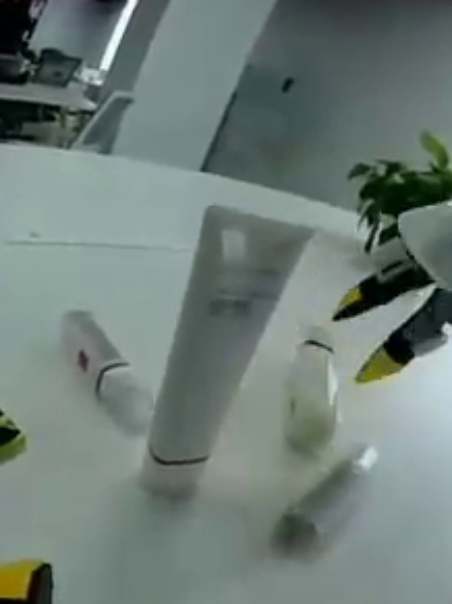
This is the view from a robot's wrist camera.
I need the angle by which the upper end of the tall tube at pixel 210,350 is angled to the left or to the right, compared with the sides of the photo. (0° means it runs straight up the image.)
21° right.
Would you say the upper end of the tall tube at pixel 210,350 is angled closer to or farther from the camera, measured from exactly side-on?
Closer.
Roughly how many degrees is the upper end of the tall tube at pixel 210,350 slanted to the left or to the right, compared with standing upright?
0°.
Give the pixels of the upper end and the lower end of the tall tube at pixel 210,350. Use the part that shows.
265,211 and 160,491
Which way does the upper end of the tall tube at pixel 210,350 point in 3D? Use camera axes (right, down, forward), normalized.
[0.33, -0.86, -0.39]
